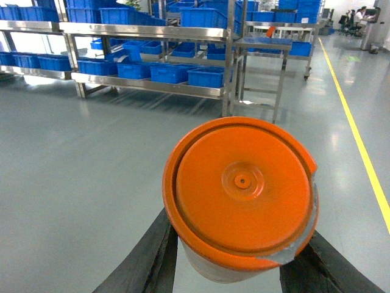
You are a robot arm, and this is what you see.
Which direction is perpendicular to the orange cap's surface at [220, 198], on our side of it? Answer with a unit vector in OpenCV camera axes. [-0.02, -0.26, -0.97]
